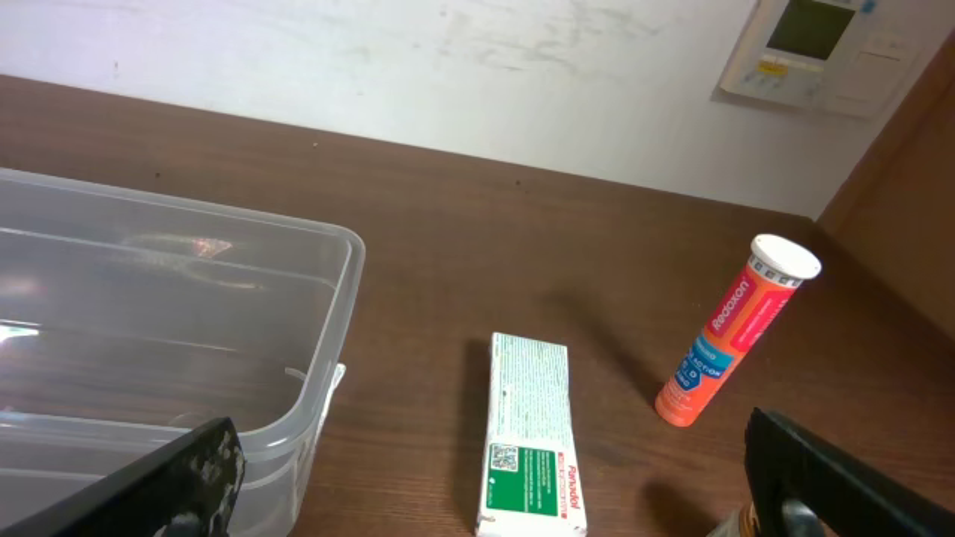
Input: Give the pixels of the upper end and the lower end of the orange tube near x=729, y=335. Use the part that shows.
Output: x=795, y=244 and x=667, y=421
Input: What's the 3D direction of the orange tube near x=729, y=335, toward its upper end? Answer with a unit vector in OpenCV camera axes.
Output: (0.16, -0.76, -0.63)
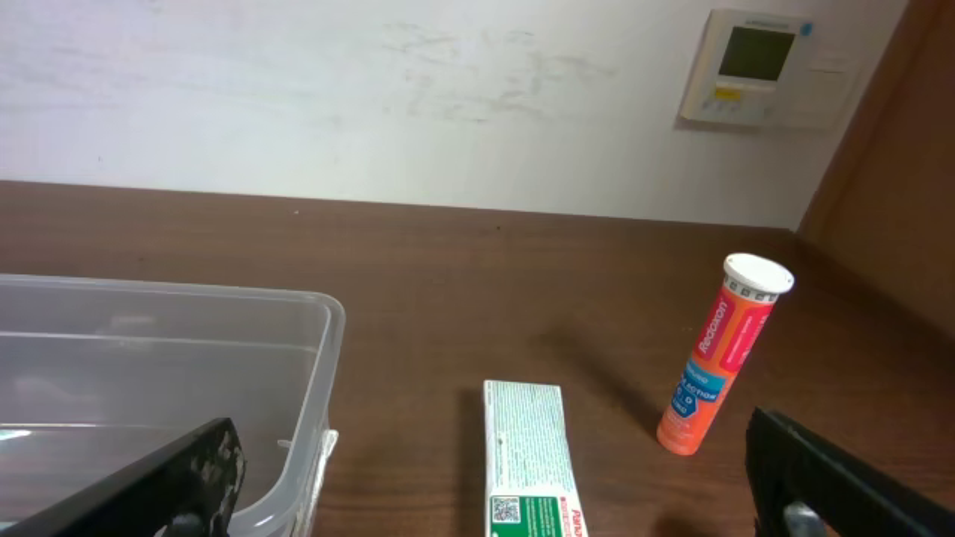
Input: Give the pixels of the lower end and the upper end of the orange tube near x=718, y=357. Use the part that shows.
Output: x=670, y=450 and x=768, y=261
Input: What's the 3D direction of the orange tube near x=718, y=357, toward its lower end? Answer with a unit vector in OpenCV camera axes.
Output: (-0.10, 0.83, 0.55)
